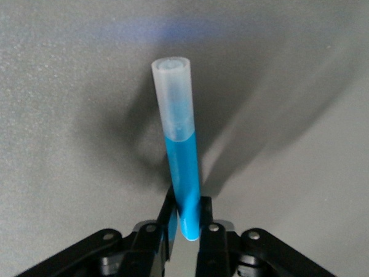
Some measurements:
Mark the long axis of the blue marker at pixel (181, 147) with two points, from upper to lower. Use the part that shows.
(170, 57) and (192, 240)

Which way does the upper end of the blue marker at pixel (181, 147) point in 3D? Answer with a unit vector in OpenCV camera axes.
x=-0.09, y=-0.79, z=-0.60

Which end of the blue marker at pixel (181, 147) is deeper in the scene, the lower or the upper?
Lower.

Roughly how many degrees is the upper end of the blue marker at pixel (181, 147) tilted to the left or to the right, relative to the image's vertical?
Left by 7 degrees.

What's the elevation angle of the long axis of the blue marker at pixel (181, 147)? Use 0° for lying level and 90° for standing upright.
3 degrees.

